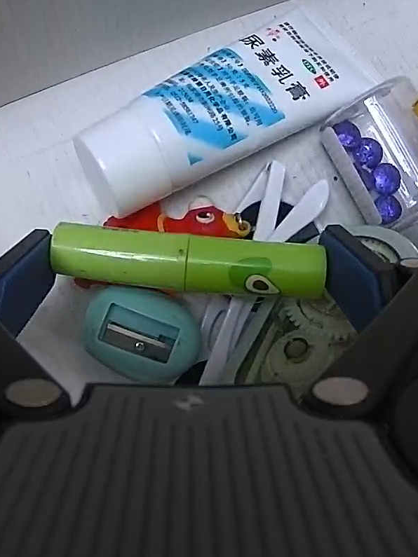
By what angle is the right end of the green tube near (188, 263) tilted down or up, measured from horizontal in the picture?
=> Down by 5 deg.
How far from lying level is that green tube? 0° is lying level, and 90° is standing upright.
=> 6 deg.
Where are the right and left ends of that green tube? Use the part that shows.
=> (325, 272) and (50, 247)
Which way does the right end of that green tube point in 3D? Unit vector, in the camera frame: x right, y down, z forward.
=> (1.00, 0.09, 0.02)
